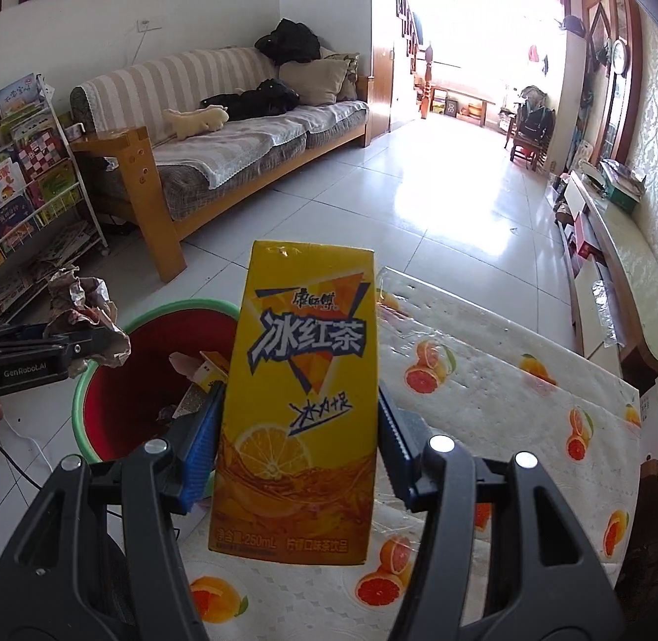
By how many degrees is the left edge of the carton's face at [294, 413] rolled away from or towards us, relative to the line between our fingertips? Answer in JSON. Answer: {"direction": "away", "degrees": 1}
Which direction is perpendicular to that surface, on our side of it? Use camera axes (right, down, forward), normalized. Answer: [0.08, -0.43, -0.90]
